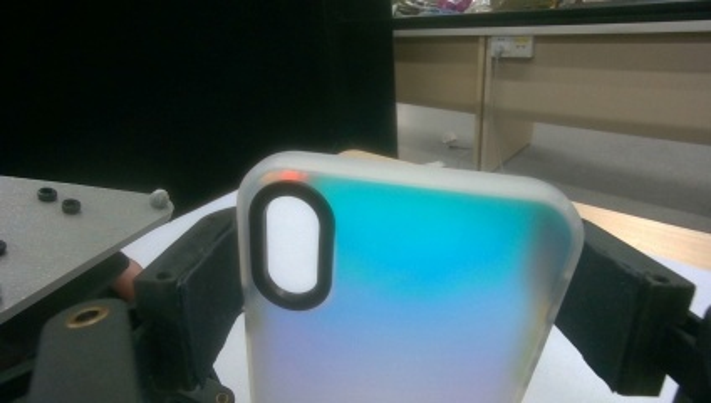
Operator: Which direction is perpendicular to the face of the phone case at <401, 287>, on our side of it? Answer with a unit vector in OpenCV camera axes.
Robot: x=-0.07, y=0.38, z=-0.92
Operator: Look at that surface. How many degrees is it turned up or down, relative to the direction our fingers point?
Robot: 5° down
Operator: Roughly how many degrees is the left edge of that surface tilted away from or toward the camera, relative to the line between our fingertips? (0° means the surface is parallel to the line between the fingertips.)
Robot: 4° away from the camera
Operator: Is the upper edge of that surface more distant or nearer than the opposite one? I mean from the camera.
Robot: Nearer
